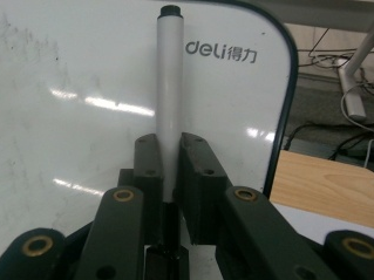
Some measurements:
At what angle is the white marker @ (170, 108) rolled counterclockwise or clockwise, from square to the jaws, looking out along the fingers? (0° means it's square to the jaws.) CCW by 1°
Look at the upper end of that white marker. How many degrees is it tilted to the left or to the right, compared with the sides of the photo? 0°
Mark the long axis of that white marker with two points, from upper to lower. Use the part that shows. (169, 6) and (170, 202)
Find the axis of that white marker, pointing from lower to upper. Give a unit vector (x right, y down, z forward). x=0.01, y=-0.99, z=-0.16
